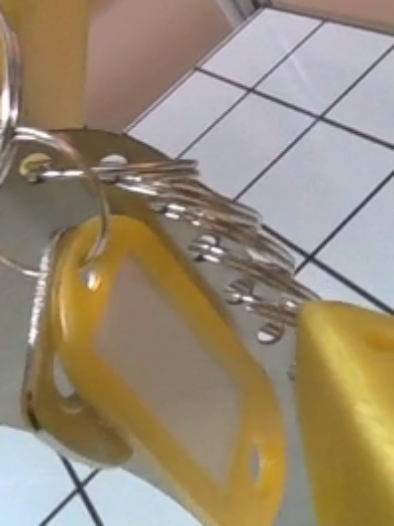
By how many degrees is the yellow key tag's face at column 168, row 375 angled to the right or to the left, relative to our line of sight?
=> 37 deg to the right
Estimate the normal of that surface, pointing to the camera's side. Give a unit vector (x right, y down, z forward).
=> x=0.62, y=0.06, z=-0.78
